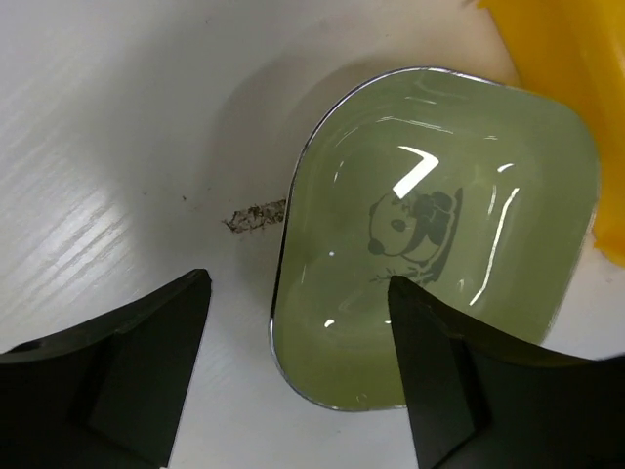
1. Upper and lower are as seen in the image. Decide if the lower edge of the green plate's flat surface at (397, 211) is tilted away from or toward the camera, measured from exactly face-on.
Away from the camera
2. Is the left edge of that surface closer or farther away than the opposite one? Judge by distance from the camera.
Closer
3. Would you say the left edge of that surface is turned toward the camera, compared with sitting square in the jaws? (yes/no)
Yes
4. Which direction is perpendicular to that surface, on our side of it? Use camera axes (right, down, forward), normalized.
(0.28, 0.31, -0.91)
